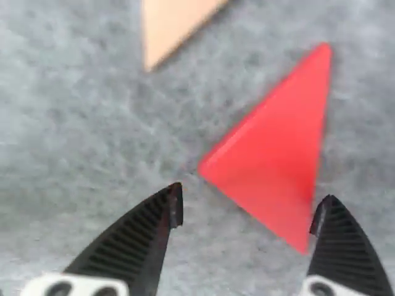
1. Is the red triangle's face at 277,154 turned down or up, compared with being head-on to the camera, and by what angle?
29 deg down
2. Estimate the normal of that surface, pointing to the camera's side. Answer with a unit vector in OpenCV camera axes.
[-0.05, 0.45, -0.89]
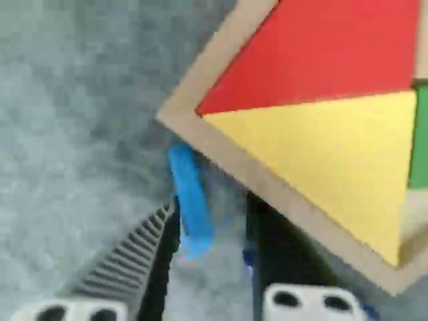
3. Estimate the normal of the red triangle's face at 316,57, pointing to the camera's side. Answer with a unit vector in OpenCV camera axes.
[-0.03, 0.33, -0.94]
